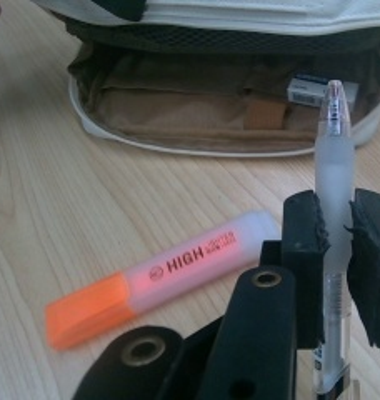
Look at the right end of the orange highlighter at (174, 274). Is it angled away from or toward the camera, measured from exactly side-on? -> Toward.
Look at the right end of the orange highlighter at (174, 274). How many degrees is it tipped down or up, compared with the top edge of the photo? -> 25° up.
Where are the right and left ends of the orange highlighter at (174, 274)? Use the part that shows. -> (277, 225) and (44, 335)
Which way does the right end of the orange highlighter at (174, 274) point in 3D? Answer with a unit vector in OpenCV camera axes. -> [0.90, -0.42, -0.11]
